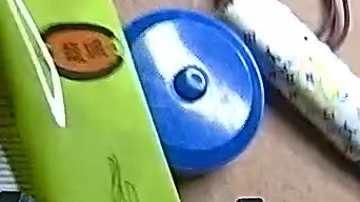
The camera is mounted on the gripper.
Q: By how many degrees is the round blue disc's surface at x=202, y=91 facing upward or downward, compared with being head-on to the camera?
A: 19° upward
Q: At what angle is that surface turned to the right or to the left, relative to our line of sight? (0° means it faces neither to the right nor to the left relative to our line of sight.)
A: 26° to the right
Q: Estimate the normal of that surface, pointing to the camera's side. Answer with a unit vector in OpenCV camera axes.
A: (0.38, -0.28, -0.88)
